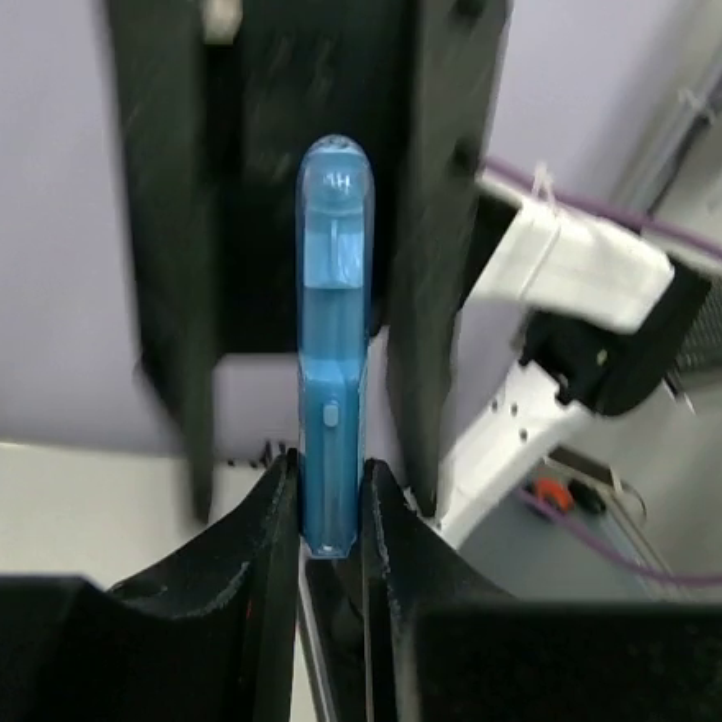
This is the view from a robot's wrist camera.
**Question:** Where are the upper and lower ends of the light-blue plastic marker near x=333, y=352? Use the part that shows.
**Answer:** x=340, y=137 and x=327, y=558

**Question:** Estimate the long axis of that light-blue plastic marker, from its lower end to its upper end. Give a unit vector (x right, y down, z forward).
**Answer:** x=0.05, y=-0.92, z=-0.40

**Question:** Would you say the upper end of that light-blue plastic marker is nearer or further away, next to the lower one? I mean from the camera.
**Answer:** Nearer.

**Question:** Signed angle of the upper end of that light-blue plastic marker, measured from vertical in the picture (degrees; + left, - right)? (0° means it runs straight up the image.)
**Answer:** -2

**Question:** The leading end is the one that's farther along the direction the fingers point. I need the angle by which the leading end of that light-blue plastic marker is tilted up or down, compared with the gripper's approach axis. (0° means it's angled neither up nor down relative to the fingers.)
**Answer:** Up by 66°.

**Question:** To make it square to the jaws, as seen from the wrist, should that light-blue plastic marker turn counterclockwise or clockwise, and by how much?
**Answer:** Turn it counterclockwise by 3°.

